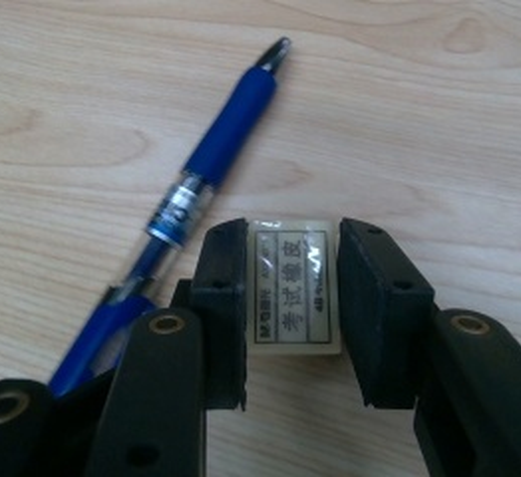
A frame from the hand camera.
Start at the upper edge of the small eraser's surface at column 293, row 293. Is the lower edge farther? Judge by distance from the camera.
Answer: No
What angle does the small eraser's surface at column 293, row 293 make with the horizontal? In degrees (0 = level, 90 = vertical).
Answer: 8°
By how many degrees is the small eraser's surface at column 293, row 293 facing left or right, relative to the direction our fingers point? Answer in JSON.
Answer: {"direction": "right", "degrees": 1}
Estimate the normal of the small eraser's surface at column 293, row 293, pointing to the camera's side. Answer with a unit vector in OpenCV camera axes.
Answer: (0.05, -0.28, -0.96)
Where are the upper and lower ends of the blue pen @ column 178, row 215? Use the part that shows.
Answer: column 287, row 38 and column 65, row 400
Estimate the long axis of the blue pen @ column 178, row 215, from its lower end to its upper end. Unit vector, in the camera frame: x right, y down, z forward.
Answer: (0.47, -0.85, 0.24)
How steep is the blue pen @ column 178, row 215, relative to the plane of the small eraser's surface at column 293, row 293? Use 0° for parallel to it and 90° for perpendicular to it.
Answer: 2°
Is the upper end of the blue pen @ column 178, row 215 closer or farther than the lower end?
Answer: Farther
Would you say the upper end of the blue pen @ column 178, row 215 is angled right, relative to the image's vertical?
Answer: Yes
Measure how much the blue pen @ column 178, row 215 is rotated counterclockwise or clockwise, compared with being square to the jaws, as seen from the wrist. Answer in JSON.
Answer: {"direction": "clockwise", "degrees": 33}
